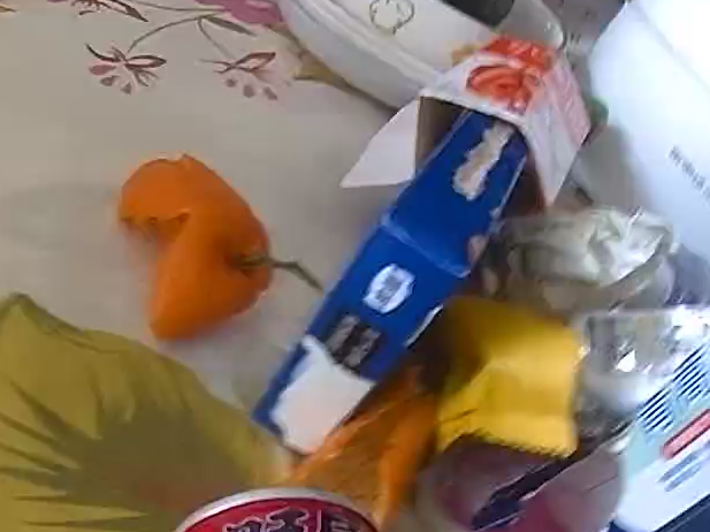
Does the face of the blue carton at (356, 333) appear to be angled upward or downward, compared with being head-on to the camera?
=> Downward
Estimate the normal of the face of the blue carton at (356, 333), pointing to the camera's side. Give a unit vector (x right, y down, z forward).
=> [-0.33, 0.49, -0.81]
